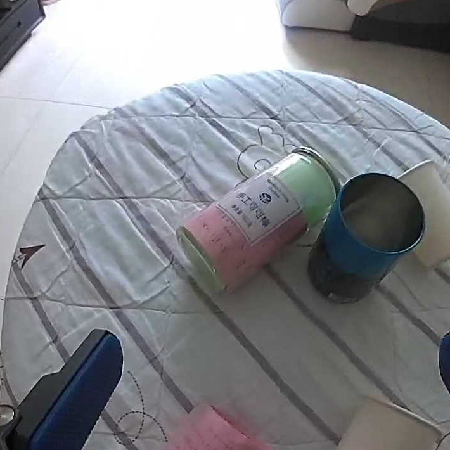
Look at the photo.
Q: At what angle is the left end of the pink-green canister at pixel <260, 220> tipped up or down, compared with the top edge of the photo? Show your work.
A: Ends: left <190, 273>; right <331, 167>
Result: Down by 37°
